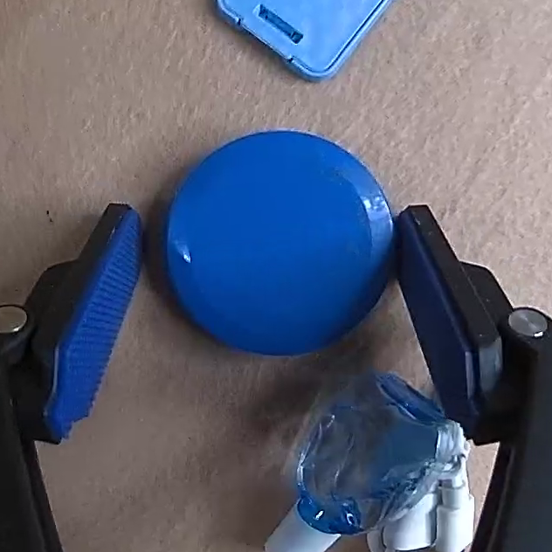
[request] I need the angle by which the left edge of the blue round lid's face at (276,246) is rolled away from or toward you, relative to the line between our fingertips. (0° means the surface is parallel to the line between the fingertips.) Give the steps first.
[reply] Normal (right, down, forward): (0.02, 0.09, -1.00)
Line between the fingertips: (1.00, 0.00, 0.02)
Result: 0 degrees
